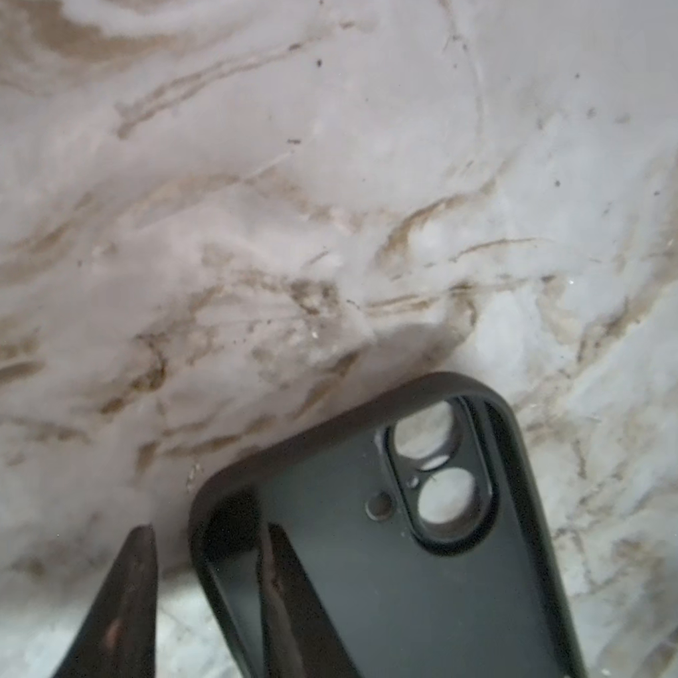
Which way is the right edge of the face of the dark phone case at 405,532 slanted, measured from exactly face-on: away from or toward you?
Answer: Away
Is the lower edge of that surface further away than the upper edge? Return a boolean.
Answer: True
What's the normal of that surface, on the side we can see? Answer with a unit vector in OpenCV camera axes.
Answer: [0.41, 0.21, -0.89]
